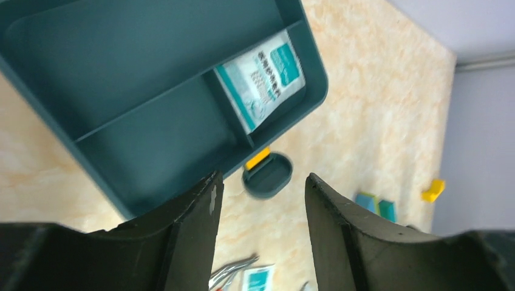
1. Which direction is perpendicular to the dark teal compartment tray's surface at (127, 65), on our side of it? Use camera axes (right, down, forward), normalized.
[0.55, 0.09, -0.83]
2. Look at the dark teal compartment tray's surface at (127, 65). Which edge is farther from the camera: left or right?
Right.
